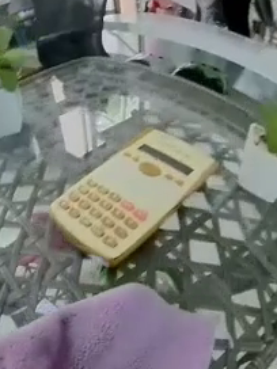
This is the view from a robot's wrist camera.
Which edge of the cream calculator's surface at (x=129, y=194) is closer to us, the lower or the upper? lower
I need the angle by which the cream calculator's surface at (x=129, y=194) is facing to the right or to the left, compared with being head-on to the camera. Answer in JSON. {"direction": "right", "degrees": 8}
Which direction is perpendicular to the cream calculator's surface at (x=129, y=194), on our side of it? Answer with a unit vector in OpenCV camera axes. (0.13, -0.71, -0.70)
